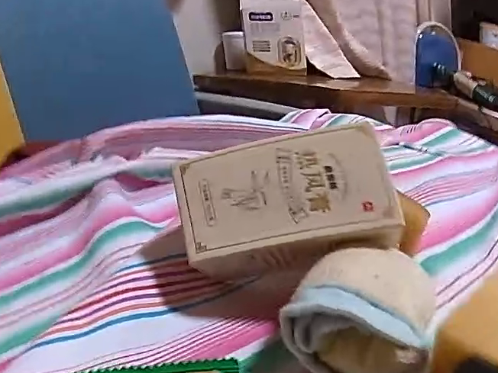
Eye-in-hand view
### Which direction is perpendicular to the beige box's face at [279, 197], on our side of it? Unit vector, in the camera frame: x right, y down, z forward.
(-0.22, -0.39, -0.90)

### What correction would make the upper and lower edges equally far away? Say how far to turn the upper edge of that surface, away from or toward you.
turn it 22° toward me

